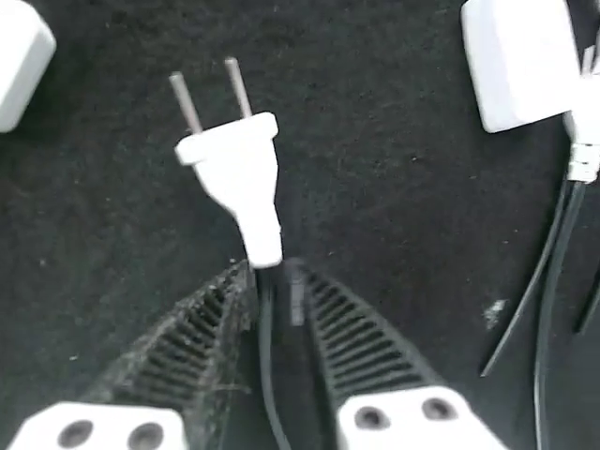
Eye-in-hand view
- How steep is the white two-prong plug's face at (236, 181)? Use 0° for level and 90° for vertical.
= 21°
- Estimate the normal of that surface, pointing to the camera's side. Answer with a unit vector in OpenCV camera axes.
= x=-0.01, y=0.07, z=-1.00
